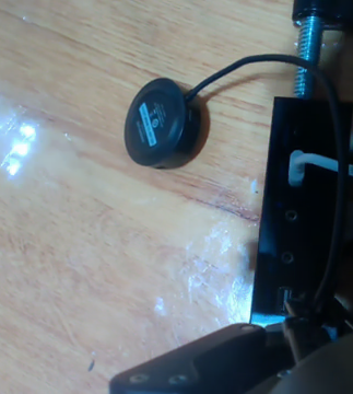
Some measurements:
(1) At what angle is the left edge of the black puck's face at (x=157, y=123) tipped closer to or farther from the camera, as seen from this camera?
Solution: farther from the camera by 43 deg
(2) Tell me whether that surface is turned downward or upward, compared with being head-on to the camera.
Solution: upward
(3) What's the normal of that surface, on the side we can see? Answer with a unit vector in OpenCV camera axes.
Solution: (-0.64, -0.09, -0.77)
